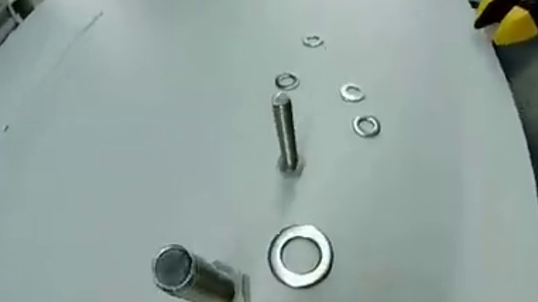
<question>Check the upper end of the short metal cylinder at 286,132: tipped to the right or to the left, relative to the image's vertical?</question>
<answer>Left.</answer>
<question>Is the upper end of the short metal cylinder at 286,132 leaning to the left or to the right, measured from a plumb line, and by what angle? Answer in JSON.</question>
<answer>{"direction": "none", "degrees": 0}</answer>
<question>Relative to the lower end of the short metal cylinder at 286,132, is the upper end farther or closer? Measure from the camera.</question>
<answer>Closer.</answer>
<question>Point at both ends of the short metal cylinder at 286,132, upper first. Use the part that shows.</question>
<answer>279,92 and 291,171</answer>
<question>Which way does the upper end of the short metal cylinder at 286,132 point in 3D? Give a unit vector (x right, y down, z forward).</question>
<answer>(-0.14, -0.59, -0.79)</answer>
